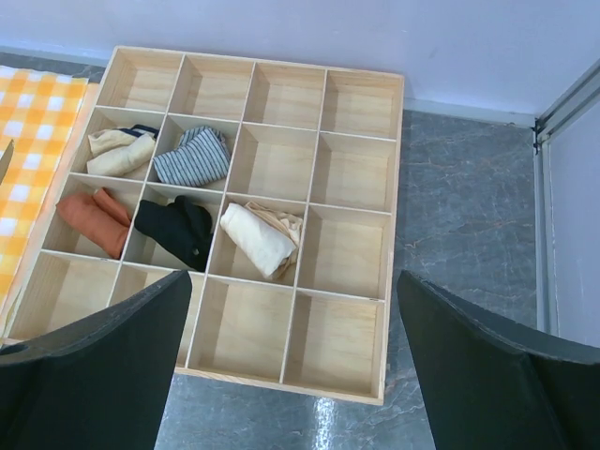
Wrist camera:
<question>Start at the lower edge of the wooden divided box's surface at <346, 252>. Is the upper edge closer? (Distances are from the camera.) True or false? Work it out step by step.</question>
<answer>Normal (right, down, forward): x=0.00, y=-0.31, z=-0.95
Result: false</answer>
